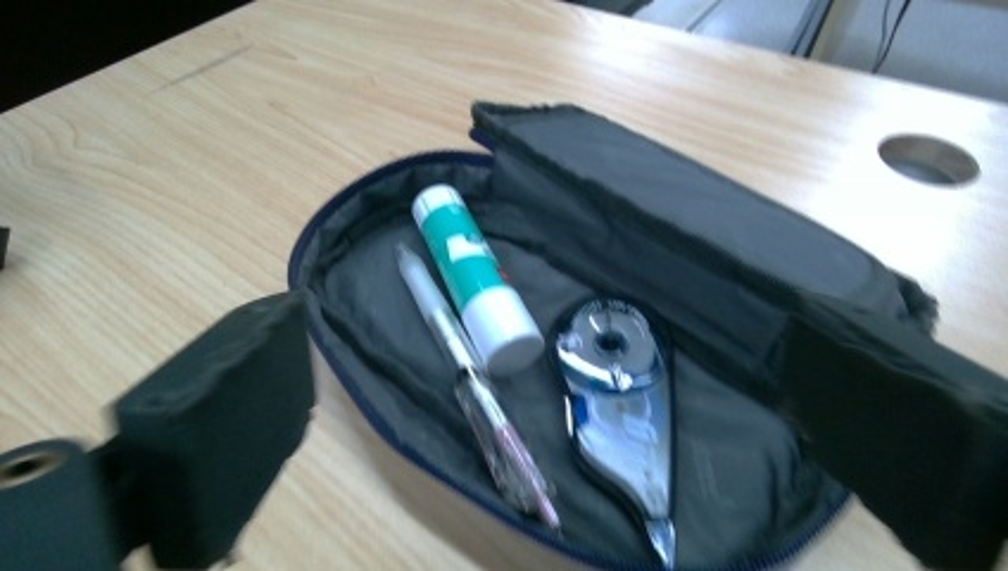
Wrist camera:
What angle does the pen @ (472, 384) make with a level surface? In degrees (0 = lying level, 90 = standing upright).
3°
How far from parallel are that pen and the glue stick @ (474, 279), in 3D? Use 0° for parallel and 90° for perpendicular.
3°
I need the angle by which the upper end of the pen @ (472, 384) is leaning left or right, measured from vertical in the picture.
26° left
